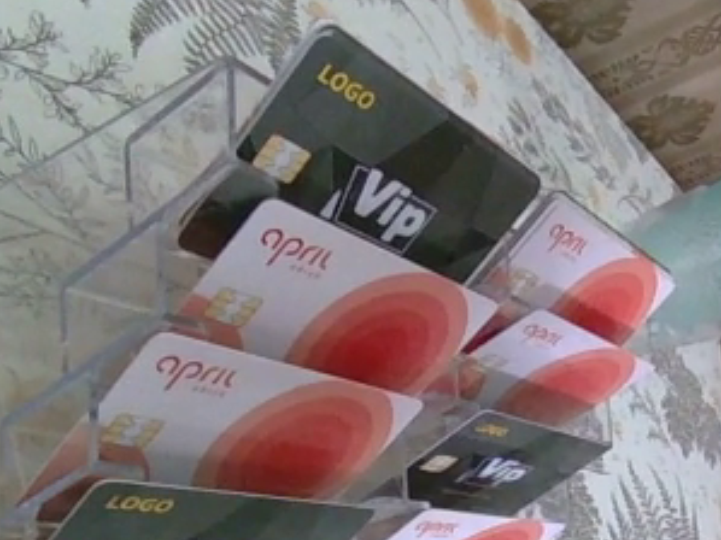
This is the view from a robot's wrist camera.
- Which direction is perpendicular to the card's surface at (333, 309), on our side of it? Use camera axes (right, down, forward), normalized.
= (0.44, 0.62, -0.65)
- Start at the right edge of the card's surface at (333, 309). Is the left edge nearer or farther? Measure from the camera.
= Nearer.
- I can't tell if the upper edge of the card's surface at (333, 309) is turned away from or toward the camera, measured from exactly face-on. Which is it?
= Toward the camera.
